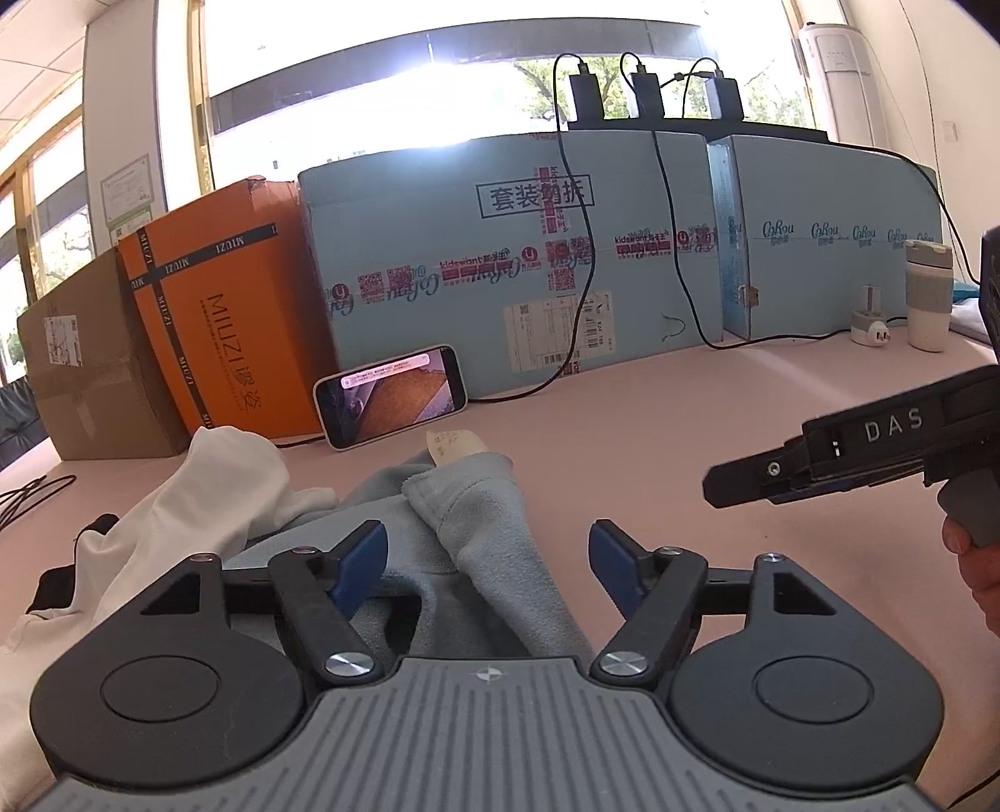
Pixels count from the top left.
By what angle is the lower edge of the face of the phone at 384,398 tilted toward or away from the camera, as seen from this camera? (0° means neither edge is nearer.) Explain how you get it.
Normal (right, down, forward): [0.42, 0.10, -0.90]
Result: Away from the camera by 5 degrees
